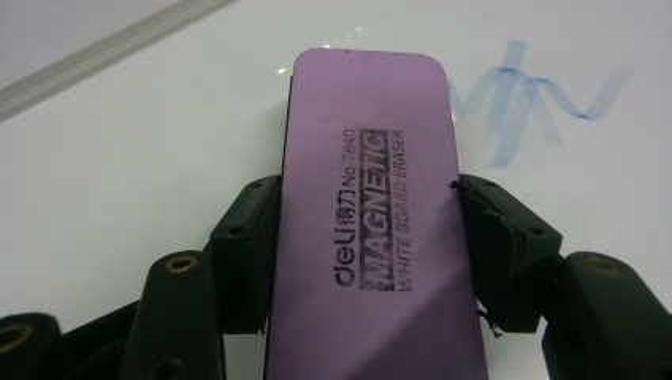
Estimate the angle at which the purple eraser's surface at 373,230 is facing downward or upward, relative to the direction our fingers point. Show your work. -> Normal (right, down, forward): [0.05, -0.40, -0.92]
Fingers: [0.00, -0.30, 0.95]
Result: 41 degrees upward.
